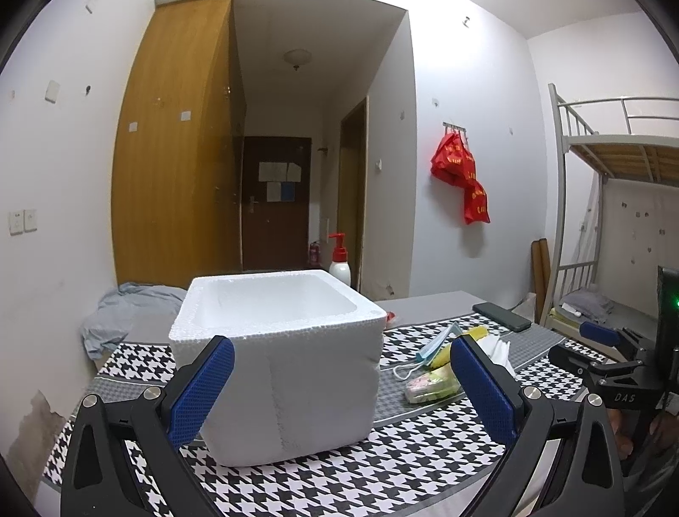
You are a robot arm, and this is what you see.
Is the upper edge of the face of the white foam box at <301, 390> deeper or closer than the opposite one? Closer.
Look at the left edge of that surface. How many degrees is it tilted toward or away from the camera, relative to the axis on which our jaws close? 24 degrees toward.
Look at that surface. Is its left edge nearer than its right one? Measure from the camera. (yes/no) Yes.
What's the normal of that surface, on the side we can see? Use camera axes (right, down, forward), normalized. [0.40, 0.19, -0.90]
